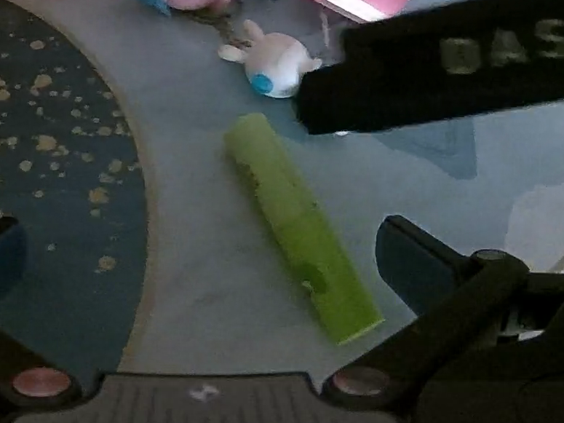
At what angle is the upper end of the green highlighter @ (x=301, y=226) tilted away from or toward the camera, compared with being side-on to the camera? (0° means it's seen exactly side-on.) 18 deg away
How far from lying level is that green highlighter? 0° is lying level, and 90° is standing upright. 0 deg
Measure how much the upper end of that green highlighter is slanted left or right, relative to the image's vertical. 28 deg left
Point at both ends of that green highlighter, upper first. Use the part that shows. (x=242, y=117) and (x=359, y=336)
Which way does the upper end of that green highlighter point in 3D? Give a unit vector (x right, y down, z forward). (-0.44, -0.83, 0.33)
